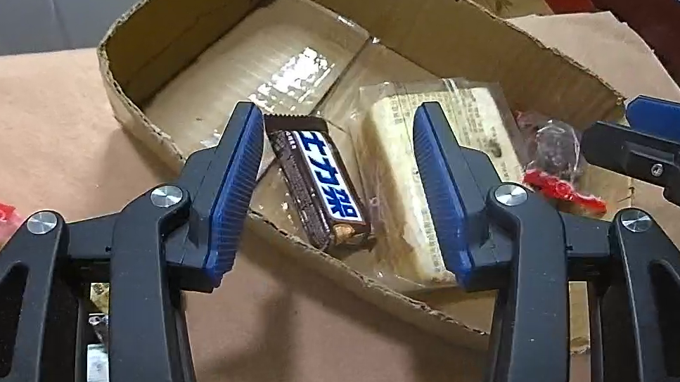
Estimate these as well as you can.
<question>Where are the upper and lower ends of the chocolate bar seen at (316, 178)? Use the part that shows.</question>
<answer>(284, 107) and (350, 249)</answer>
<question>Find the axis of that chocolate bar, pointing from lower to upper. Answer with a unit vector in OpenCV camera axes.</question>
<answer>x=-0.41, y=-0.87, z=0.28</answer>
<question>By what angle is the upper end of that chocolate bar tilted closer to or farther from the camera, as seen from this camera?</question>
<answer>Farther from the camera by 20°.</answer>
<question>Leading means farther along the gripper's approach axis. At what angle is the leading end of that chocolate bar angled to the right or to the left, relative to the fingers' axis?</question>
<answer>To the left by 27°.</answer>
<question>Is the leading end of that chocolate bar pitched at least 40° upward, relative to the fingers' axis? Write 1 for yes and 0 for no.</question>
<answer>0</answer>
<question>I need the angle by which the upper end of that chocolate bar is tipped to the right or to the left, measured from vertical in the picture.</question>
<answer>To the left by 25°.</answer>
